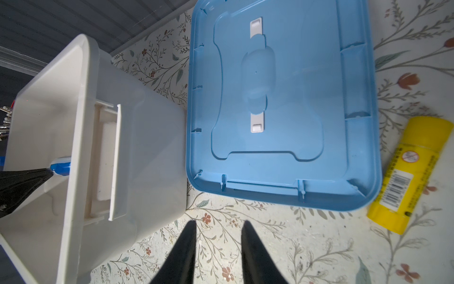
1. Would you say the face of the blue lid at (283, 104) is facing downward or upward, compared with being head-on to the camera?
Upward.
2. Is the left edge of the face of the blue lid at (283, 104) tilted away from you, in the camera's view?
Yes.
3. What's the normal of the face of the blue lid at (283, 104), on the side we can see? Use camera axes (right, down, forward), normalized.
[-0.46, -0.09, -0.88]
